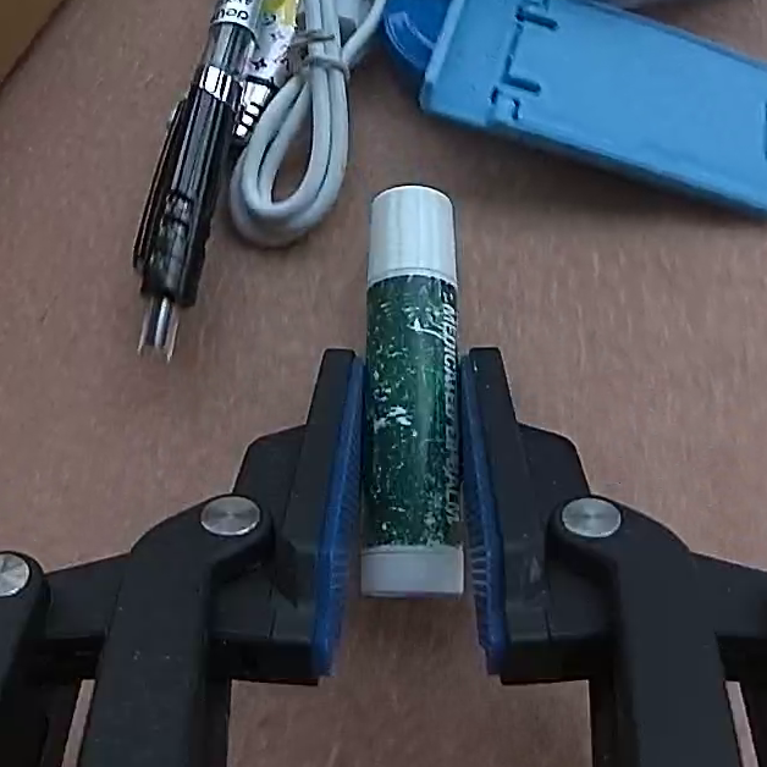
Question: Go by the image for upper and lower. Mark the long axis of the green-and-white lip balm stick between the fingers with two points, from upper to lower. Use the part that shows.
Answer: x=411, y=185 and x=412, y=598

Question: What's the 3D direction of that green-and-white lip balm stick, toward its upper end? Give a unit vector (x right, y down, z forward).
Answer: [0.02, -0.93, 0.38]

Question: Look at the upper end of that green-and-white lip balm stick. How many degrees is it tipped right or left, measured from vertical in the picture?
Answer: 0°

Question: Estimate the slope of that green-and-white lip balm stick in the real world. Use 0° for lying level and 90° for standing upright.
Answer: 3°

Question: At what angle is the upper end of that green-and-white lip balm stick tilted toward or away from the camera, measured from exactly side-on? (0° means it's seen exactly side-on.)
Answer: 23° away

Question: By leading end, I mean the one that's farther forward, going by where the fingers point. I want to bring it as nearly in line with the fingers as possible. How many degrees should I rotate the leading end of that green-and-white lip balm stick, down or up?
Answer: turn it 37° down

